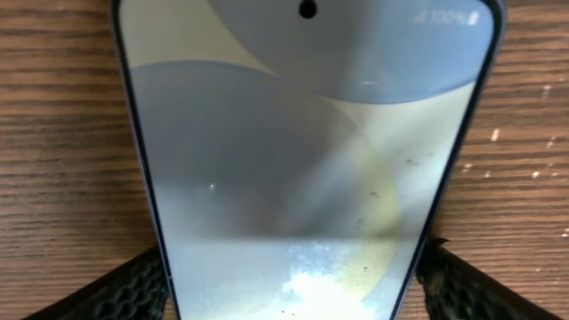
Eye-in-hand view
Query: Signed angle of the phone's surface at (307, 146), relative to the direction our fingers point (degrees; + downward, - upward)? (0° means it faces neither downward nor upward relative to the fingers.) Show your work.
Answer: Normal (right, down, forward): x=0.00, y=0.47, z=-0.88
Fingers: x=0.01, y=-0.44, z=0.90
Result: 2
